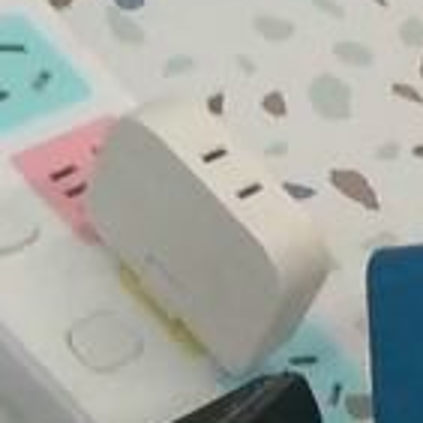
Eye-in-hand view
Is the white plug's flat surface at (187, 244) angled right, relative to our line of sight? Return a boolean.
False

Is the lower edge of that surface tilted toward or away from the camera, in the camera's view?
Away from the camera.

